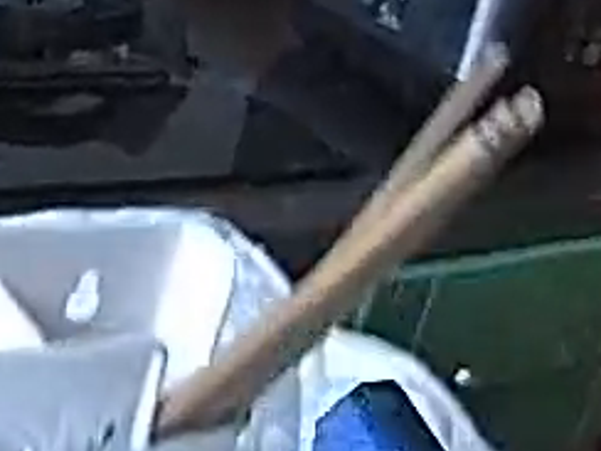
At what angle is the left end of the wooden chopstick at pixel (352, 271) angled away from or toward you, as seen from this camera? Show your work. Ends: left (161, 440); right (535, 95)
Axis, right to left (right, down, forward): (-0.62, 0.59, 0.51)
Result: 31° away from me
